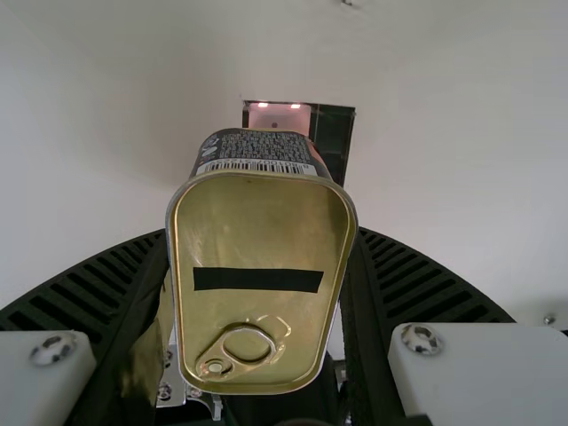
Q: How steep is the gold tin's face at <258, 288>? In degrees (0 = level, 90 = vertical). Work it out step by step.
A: Normal (right, down, forward): x=0.13, y=0.38, z=-0.91
Up: x=0.19, y=0.43, z=-0.88
Result: 5°
